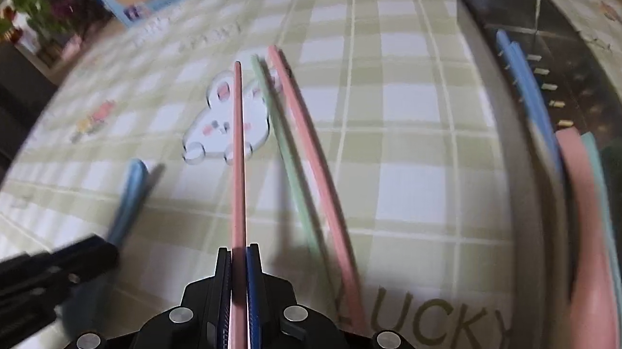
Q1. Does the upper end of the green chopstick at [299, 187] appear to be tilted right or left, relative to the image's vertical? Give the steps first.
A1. Ends: upper [253, 55]; lower [336, 321]
Result: Left.

